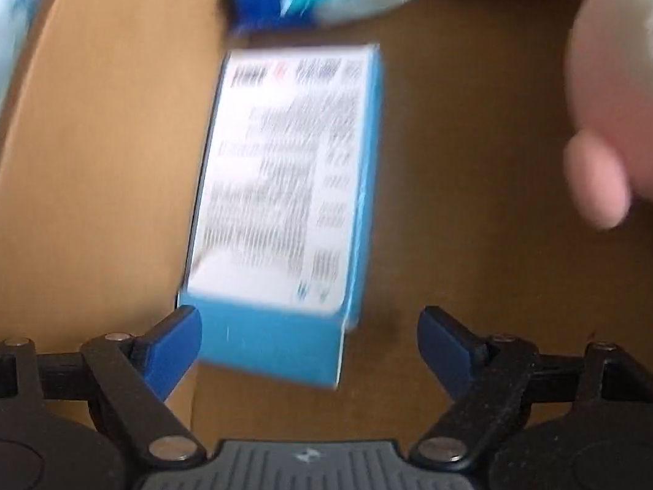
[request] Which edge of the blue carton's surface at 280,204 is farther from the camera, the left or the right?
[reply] left
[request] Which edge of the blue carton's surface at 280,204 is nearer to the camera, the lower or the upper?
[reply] lower
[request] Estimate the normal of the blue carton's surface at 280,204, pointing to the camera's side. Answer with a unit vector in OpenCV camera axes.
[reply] x=-0.27, y=-0.10, z=-0.96
